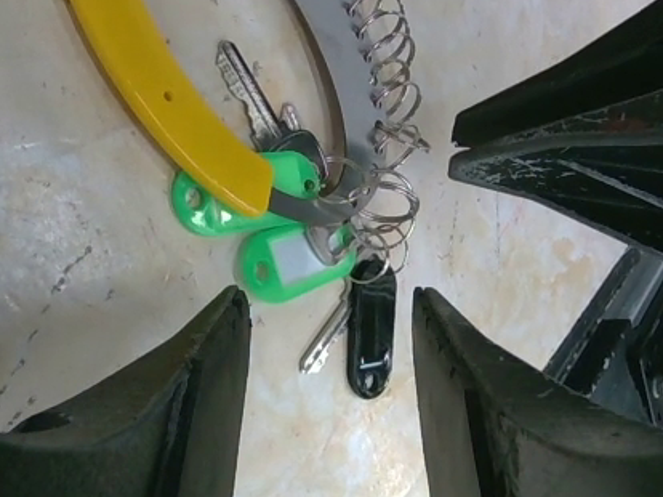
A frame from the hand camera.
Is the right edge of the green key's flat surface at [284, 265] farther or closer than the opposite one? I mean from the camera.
Farther.

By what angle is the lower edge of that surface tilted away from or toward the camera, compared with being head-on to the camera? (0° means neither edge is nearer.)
2 degrees toward.

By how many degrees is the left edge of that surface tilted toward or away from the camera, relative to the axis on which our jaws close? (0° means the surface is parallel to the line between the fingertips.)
45 degrees toward.

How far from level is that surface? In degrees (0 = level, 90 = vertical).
3 degrees.

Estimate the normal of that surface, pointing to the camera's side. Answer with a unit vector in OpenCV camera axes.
x=0.70, y=-0.05, z=-0.71

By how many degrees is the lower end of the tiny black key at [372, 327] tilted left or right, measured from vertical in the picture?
5 degrees left.

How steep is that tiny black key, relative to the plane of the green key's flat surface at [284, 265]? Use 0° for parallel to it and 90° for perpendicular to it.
5 degrees.

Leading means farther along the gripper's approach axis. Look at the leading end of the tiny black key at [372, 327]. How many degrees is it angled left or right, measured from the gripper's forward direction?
6 degrees right.

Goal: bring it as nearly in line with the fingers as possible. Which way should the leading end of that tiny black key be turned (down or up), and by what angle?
Turn it 36 degrees down.

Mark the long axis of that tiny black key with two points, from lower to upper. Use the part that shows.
[366, 398] and [377, 258]

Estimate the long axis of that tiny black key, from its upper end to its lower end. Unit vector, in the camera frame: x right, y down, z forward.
x=-0.09, y=1.00, z=-0.04

